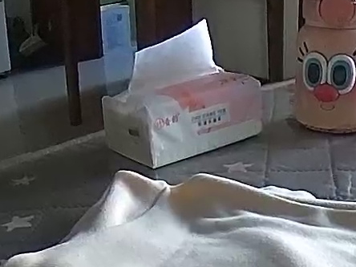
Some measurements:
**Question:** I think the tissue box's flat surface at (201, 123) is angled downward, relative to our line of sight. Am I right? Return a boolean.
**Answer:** true

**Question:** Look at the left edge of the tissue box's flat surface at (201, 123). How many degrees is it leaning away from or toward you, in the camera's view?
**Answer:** toward by 37°

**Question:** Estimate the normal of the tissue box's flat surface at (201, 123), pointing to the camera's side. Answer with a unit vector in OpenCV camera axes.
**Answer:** [0.56, 0.16, -0.81]

